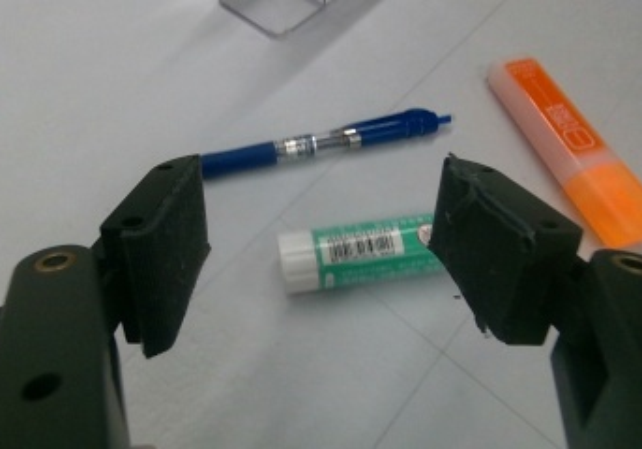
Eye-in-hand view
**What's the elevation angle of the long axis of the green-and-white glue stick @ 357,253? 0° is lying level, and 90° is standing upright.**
1 degree

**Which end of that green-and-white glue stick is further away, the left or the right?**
The right end

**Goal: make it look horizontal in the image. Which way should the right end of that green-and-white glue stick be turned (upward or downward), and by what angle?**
Turn it downward by 8 degrees

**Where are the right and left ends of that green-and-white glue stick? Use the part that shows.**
437,242 and 281,264

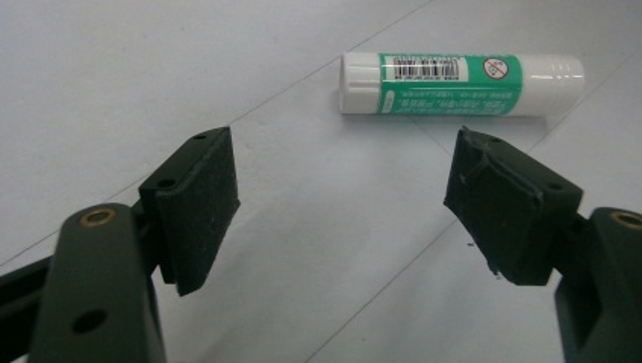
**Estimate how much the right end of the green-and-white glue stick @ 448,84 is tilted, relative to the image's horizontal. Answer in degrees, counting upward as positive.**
-3

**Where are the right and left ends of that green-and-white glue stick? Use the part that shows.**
582,90 and 339,79

